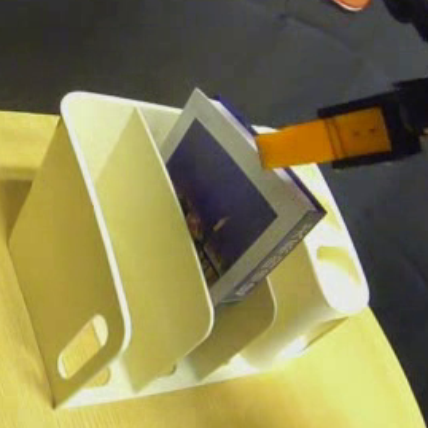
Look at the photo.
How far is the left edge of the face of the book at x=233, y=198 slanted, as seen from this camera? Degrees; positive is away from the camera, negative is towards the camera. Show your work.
Normal (right, down, forward): x=-0.68, y=-0.02, z=-0.73
Result: 41
